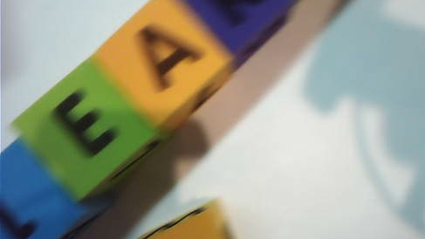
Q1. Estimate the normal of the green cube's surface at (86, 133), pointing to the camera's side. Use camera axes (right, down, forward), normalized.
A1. (-0.05, -0.03, -1.00)

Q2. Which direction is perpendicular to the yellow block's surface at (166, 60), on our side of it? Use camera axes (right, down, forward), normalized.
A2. (-0.06, -0.03, -1.00)

